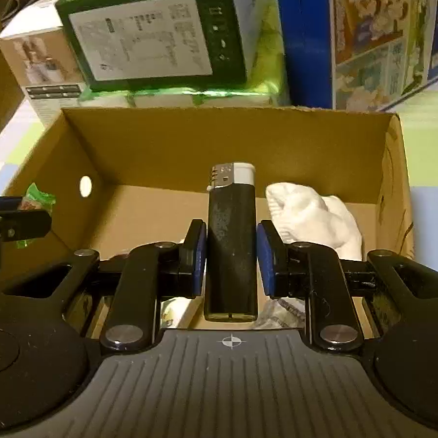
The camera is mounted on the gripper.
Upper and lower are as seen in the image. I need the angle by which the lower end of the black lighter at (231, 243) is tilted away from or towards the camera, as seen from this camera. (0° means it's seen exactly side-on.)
Towards the camera by 15 degrees

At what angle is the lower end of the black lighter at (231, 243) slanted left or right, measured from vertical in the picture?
Left by 1 degree

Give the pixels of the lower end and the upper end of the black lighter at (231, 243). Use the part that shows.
(230, 322) and (232, 162)

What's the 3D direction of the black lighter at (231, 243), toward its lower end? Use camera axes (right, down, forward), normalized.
x=-0.03, y=0.95, z=-0.32

